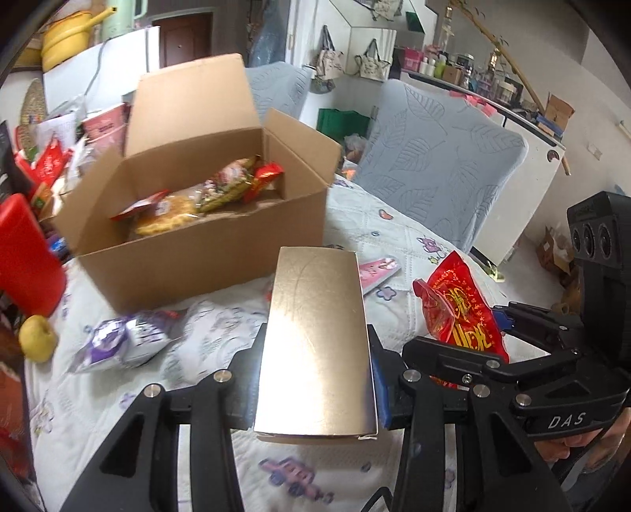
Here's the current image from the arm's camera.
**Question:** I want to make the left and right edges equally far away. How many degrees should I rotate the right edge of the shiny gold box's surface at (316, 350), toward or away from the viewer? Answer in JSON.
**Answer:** {"turn": "toward", "degrees": 4}

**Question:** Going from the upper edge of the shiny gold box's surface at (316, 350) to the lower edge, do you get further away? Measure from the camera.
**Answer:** Nope.

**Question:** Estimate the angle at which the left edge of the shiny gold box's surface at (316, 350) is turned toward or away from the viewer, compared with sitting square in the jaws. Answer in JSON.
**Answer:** {"direction": "toward", "degrees": 3}

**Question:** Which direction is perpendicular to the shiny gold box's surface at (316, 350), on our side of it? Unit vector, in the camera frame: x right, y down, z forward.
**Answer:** x=0.06, y=-0.74, z=-0.67

